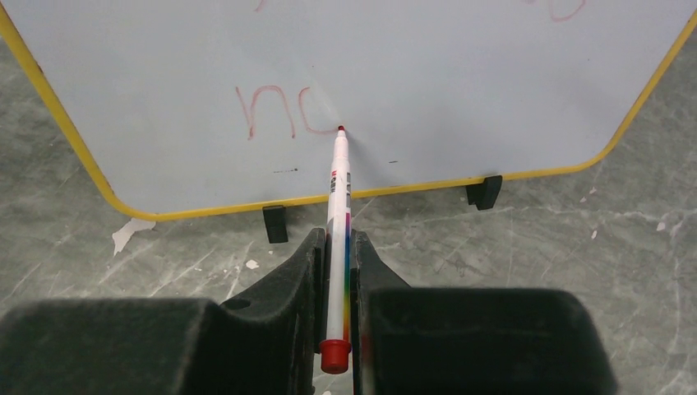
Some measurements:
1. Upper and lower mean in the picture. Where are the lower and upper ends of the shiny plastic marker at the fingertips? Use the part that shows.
(x=337, y=374) and (x=341, y=126)
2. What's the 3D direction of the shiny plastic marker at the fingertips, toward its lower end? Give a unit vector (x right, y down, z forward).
(0.00, 0.65, -0.76)
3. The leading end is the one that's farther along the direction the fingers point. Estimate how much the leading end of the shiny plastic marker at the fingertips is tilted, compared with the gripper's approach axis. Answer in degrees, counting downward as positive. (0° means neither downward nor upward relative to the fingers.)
9
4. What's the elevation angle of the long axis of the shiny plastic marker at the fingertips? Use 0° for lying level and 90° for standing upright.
40 deg
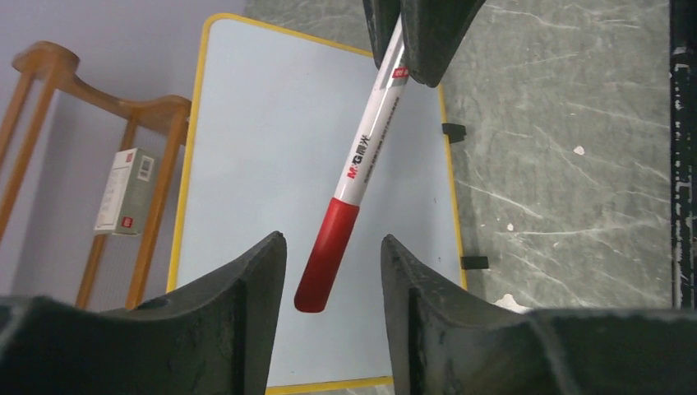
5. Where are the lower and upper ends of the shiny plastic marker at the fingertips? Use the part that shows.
(x=306, y=313) and (x=411, y=21)
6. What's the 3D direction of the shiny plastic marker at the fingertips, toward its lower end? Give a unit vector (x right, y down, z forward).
(-0.34, 0.94, 0.10)
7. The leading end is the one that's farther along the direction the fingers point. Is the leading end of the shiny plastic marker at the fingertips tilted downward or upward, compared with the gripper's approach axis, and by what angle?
45 deg upward
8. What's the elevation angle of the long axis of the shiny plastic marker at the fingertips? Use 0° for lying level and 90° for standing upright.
9 deg
